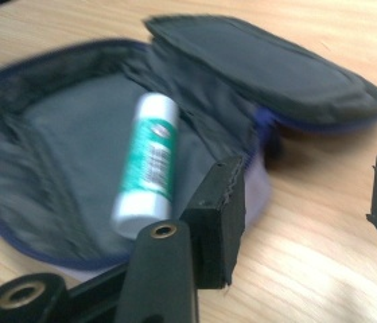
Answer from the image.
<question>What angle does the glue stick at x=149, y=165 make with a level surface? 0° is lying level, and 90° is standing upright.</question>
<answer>1°</answer>
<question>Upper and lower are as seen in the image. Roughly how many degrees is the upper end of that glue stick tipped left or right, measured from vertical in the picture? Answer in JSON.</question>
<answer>{"direction": "right", "degrees": 9}</answer>
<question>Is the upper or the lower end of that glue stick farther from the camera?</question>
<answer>upper</answer>
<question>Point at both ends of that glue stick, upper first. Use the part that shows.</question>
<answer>x=161, y=94 and x=137, y=239</answer>
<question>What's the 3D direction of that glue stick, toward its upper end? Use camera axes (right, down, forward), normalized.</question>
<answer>(0.04, -0.77, 0.64)</answer>
